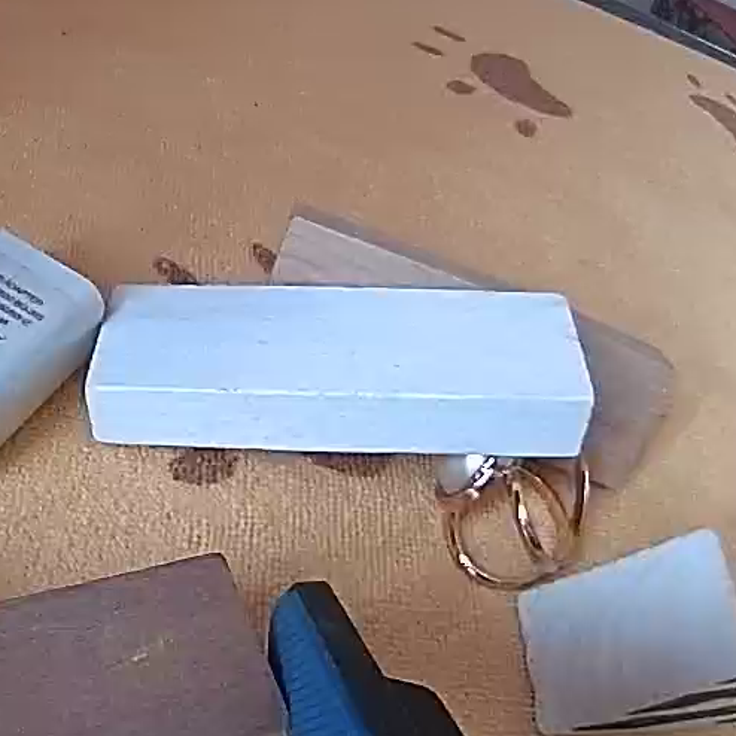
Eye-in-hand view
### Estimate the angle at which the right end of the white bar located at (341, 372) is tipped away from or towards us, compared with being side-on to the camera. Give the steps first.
Ends: right (592, 379); left (87, 365)
Axis, left to right (right, down, forward): [1.00, 0.03, 0.03]
Result: 0°.

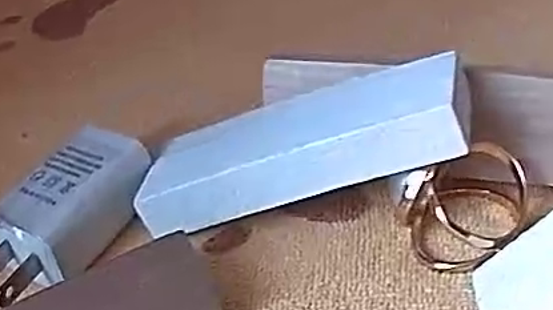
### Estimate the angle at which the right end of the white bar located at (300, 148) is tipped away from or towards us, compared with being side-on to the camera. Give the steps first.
Ends: right (470, 100); left (134, 203)
Axis, left to right (right, down, forward): [0.88, -0.26, -0.39]
Result: Towards by 22°.

